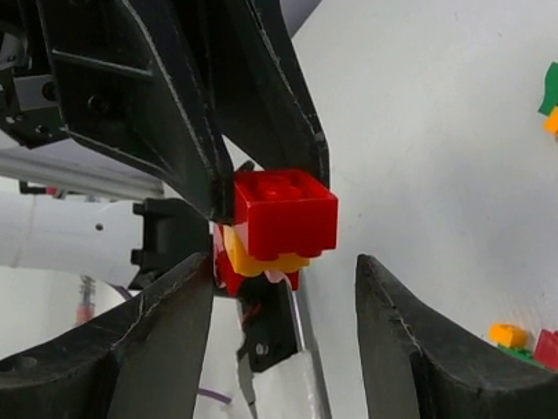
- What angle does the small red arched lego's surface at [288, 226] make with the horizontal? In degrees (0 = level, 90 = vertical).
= 64 deg
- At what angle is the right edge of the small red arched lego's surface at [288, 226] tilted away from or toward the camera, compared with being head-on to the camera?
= 2 deg away from the camera
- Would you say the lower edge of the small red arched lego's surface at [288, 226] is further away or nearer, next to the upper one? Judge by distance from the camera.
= further away
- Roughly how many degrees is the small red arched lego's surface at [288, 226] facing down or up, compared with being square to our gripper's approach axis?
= 35 deg up
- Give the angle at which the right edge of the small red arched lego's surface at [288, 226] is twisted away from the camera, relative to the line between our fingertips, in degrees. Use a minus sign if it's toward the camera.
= 4
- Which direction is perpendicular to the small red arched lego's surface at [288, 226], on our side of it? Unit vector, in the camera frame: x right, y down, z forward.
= x=0.01, y=0.27, z=-0.96
